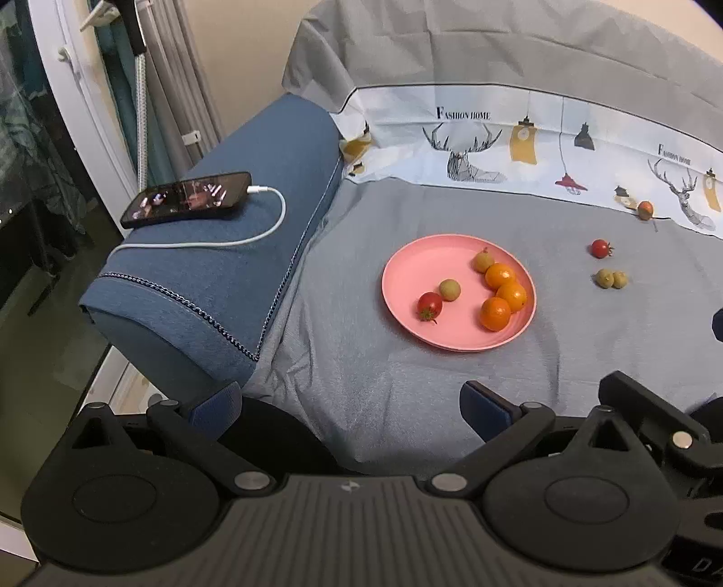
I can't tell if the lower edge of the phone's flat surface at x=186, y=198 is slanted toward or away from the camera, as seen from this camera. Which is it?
Toward the camera.
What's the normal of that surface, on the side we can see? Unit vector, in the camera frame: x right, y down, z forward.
[0.00, -0.64, -0.77]
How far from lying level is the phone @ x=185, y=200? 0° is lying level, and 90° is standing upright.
5°.
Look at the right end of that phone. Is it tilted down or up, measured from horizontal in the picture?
Up.
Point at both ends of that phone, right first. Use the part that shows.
x=252, y=189 and x=119, y=215
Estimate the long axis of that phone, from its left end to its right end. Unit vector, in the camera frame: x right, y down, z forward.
[0.99, -0.08, 0.07]
